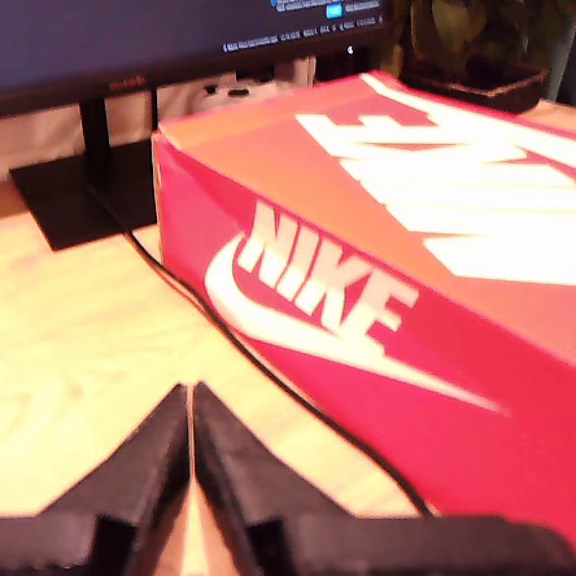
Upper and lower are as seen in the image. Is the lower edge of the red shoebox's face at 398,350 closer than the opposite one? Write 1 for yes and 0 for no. 0
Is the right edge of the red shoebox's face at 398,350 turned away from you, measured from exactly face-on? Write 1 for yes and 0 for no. 0
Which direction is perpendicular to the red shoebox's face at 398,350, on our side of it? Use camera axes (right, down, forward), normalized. [-0.77, 0.29, -0.57]
